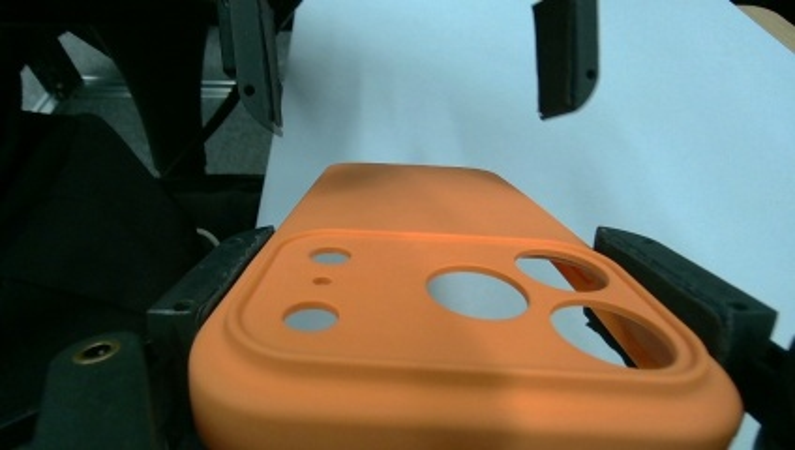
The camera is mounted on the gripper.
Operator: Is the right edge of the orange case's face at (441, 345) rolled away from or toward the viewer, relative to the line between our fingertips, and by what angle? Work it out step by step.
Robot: Normal (right, down, forward): (0.04, -0.90, -0.43)
Line between the fingertips: (1.00, 0.01, 0.01)
Result: Away by 2 deg.
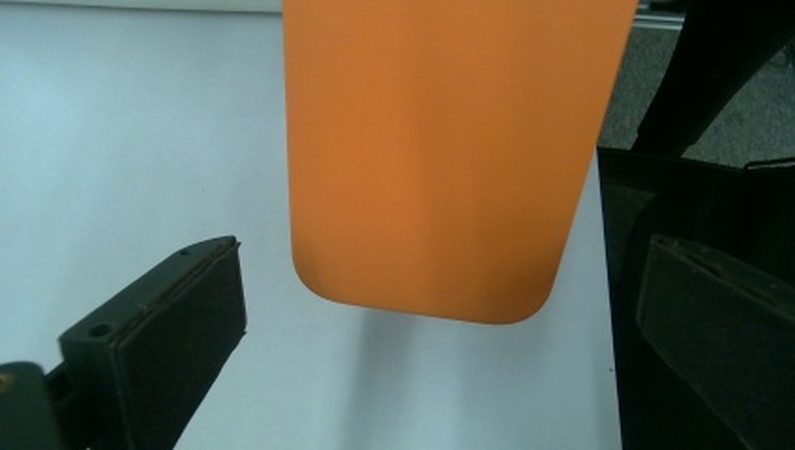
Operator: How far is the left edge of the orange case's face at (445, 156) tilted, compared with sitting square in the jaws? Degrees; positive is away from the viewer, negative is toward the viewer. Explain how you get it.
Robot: Normal (right, down, forward): (-0.11, 0.42, -0.90)
Line between the fingertips: (1.00, 0.00, 0.00)
Result: 6
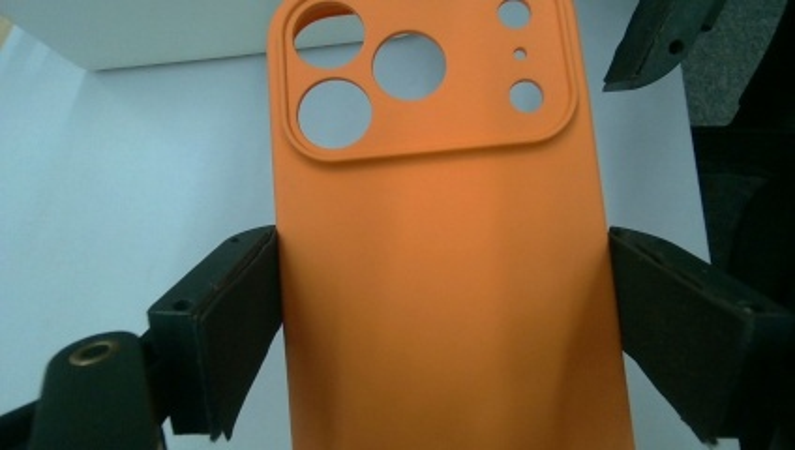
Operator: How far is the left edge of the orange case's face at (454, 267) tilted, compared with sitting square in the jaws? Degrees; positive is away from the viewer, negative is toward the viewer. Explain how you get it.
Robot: Normal (right, down, forward): (-0.02, -0.09, -1.00)
Line between the fingertips: (1.00, 0.00, 0.00)
Result: 1
